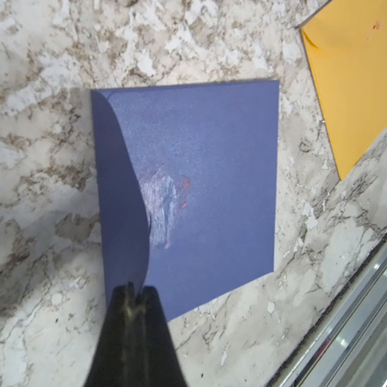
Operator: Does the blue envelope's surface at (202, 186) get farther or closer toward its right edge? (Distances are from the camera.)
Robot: farther
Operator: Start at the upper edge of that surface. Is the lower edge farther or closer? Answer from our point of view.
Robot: farther
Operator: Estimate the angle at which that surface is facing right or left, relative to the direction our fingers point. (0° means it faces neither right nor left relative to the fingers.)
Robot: 28° right
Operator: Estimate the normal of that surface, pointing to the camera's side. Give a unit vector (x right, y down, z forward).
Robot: x=0.63, y=0.25, z=-0.74
